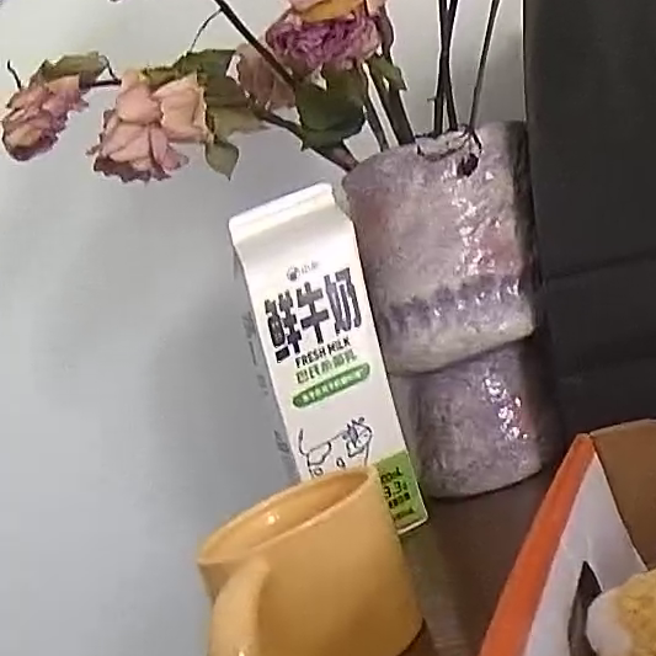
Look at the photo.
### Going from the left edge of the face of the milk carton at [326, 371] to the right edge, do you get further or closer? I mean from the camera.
Further

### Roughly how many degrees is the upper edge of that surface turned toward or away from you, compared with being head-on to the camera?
Away by 1°

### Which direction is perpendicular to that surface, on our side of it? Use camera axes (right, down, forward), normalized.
[0.19, -0.05, -0.98]

